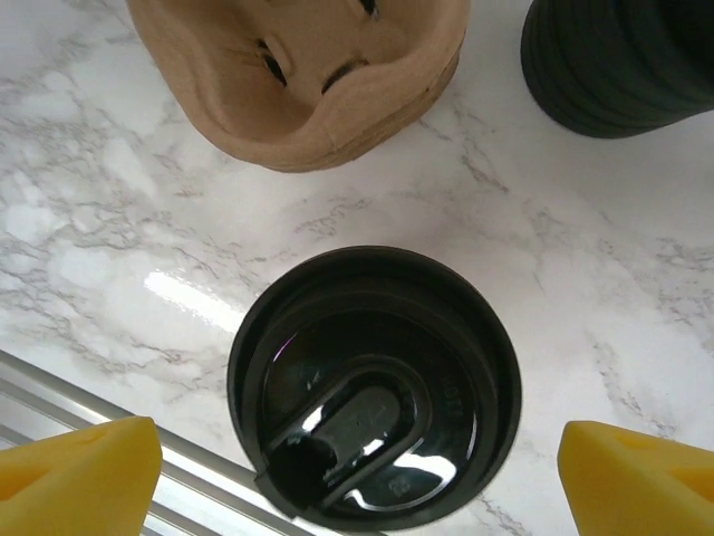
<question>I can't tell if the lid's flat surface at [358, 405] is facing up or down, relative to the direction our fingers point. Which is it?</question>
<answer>up</answer>
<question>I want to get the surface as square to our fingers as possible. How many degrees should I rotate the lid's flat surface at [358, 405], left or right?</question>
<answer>turn it 1° right</answer>
